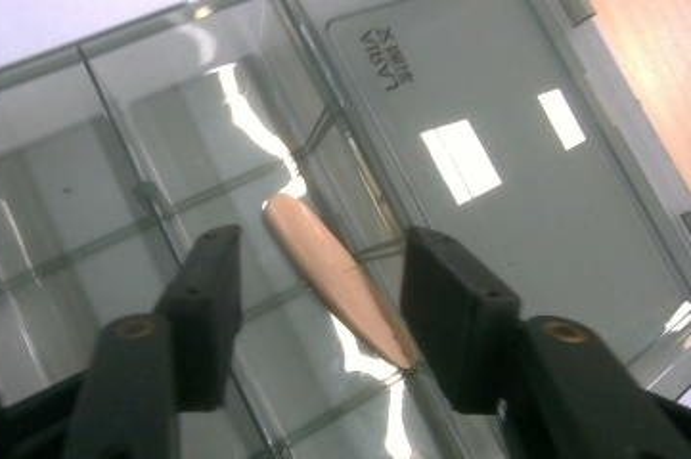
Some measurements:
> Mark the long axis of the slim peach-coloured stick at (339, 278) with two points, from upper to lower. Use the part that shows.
(272, 197) and (411, 365)
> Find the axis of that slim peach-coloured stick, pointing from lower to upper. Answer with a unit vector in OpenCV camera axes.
[-0.64, -0.77, -0.02]
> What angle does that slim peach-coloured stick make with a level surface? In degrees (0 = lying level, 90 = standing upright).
3 degrees
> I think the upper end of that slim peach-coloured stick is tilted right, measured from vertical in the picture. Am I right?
no
